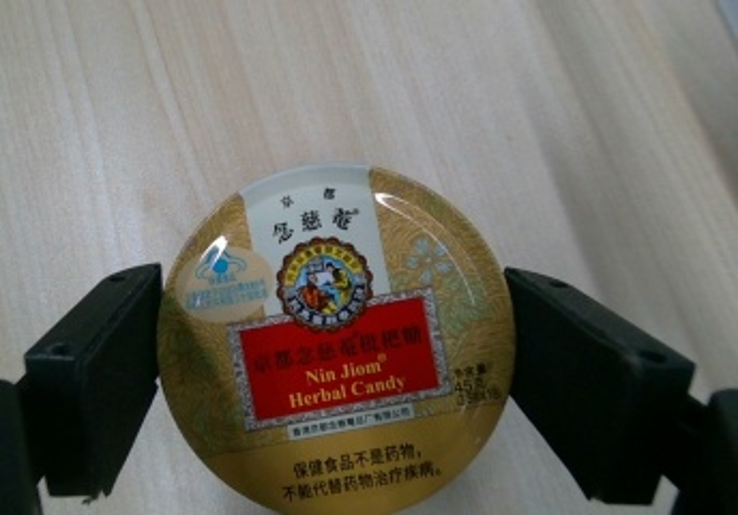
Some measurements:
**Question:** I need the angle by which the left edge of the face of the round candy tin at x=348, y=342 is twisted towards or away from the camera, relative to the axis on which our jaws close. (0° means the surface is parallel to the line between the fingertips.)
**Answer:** Away from the camera by 2 degrees

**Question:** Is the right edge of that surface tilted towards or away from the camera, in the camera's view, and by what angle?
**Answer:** Away from the camera by 7 degrees

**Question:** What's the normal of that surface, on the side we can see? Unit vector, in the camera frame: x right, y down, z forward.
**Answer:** [0.16, -0.04, -0.99]

